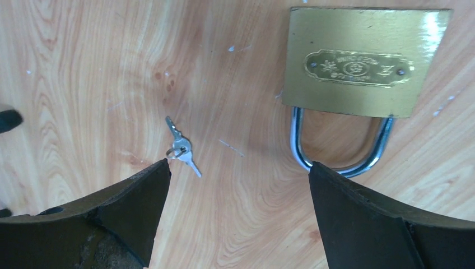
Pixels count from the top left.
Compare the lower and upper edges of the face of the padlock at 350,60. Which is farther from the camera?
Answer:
lower
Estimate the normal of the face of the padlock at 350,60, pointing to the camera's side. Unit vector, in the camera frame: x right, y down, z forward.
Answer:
(-0.32, 0.48, -0.82)
